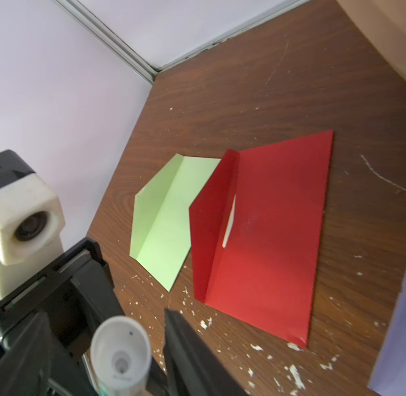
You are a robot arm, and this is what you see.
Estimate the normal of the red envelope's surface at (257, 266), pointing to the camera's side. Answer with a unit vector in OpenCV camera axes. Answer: (-0.60, -0.39, -0.70)
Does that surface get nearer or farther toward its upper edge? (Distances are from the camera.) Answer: farther
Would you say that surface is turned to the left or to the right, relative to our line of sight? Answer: left
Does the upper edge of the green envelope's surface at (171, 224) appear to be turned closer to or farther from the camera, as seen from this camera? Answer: farther
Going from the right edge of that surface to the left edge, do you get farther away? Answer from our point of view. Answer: yes
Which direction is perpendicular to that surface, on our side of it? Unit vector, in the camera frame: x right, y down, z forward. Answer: (-0.55, -0.41, -0.72)
